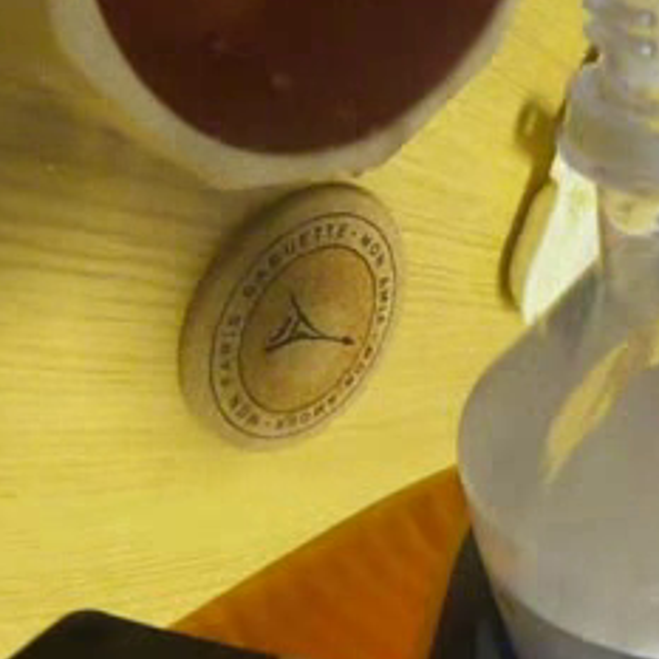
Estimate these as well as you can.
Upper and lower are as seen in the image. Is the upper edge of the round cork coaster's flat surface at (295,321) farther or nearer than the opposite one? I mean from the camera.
Nearer.
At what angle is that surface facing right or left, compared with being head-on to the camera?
Right by 48 degrees.
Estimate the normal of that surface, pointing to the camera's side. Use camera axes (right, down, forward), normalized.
[0.73, 0.31, -0.60]
